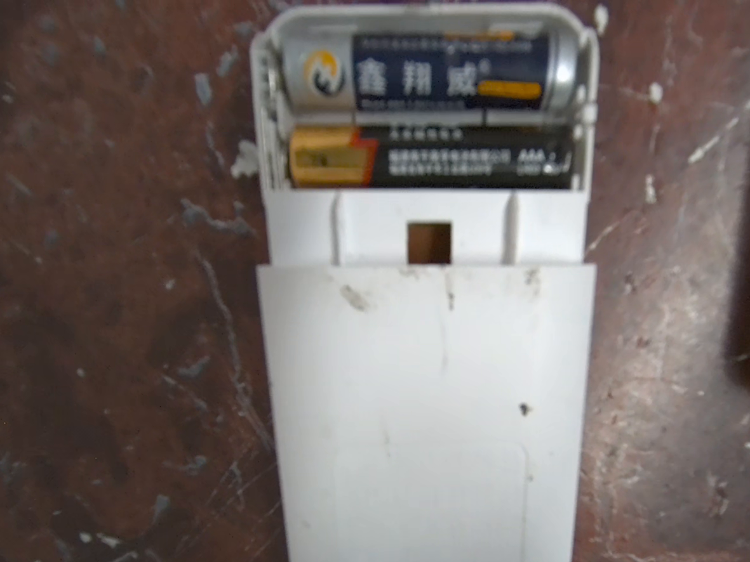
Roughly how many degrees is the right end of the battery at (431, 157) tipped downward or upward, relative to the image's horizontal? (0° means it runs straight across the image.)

Down by 1°

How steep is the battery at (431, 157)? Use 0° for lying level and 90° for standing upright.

2°

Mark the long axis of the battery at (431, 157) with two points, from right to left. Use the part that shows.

(573, 160) and (288, 154)

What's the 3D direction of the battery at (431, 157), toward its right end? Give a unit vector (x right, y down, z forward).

x=0.99, y=0.00, z=-0.14

